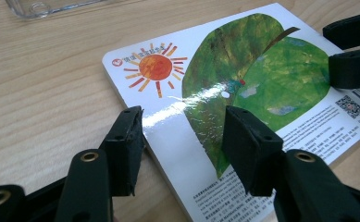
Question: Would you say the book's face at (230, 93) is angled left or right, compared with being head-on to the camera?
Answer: Right

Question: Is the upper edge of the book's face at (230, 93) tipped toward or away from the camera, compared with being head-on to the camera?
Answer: Away

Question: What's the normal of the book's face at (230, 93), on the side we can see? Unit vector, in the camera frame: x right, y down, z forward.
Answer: (0.17, -0.48, -0.86)

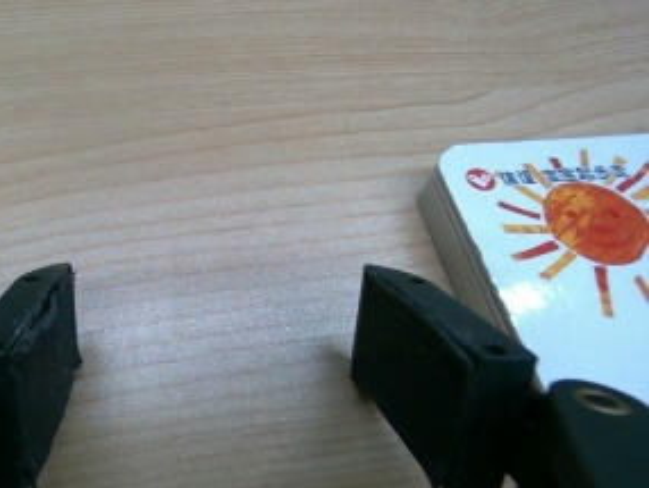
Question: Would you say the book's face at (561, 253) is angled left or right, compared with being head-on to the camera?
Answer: Right

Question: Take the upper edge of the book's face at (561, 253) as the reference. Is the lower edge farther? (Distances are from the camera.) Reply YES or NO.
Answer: NO

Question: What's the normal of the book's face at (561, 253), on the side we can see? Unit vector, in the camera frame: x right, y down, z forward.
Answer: (0.24, -0.54, -0.80)

